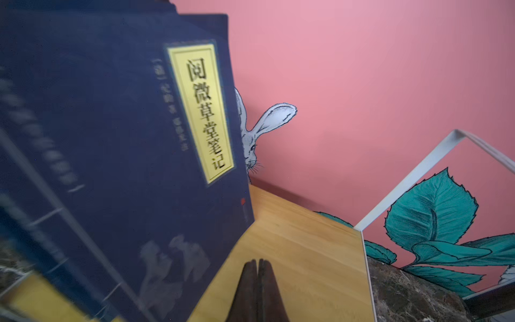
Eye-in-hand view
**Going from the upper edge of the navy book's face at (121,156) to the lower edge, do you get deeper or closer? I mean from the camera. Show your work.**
Normal (right, down, forward): [0.79, 0.20, -0.58]
Result: deeper

